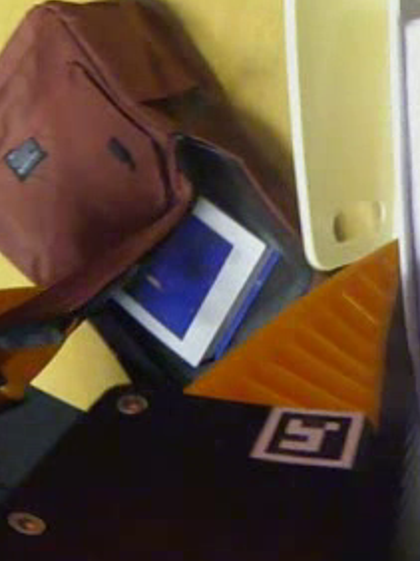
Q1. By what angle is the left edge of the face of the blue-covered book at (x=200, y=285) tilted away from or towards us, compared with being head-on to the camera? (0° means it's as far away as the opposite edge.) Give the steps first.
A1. Normal (right, down, forward): (-0.63, 0.27, -0.73)
Result: 42 deg away

